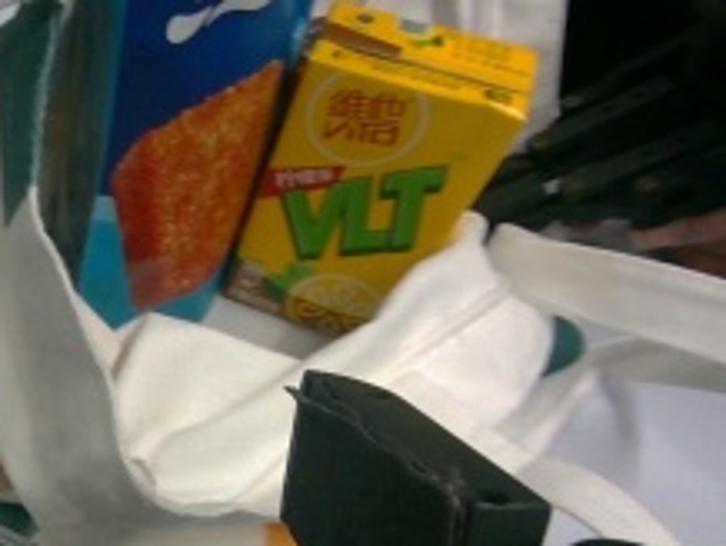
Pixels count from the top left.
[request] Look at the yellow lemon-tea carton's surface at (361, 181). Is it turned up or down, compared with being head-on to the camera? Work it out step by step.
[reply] Normal (right, down, forward): x=-0.16, y=0.60, z=-0.78
Result: Down
